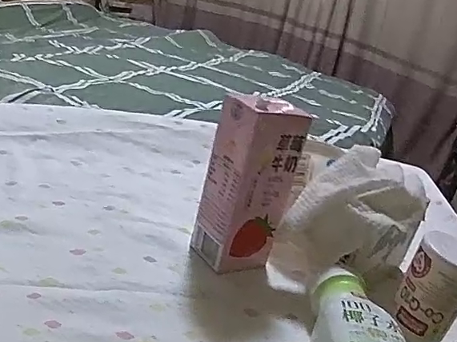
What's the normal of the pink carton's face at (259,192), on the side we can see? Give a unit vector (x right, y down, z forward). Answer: [0.54, 0.41, -0.74]
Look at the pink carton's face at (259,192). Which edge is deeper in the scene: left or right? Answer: right
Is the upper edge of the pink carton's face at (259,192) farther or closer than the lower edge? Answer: closer
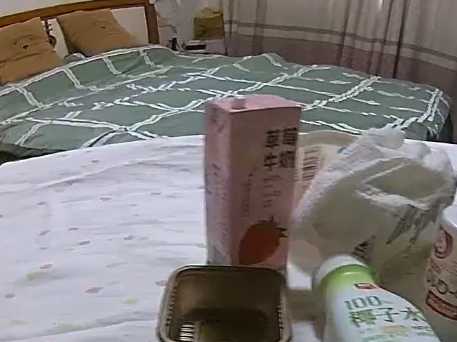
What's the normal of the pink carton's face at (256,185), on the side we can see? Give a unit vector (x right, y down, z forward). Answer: [0.41, 0.31, -0.86]
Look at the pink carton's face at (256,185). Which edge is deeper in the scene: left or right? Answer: right
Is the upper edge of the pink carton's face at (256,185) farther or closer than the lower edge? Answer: closer
